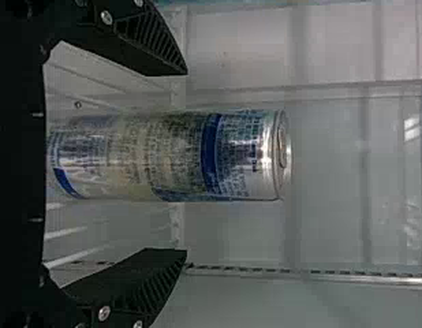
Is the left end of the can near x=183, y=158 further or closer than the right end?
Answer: further
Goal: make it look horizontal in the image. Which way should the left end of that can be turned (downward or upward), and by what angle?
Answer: turn it downward by 1°
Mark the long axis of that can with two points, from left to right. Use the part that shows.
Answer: x=47, y=156 and x=290, y=159
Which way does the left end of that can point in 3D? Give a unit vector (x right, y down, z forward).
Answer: (-0.90, -0.02, 0.43)
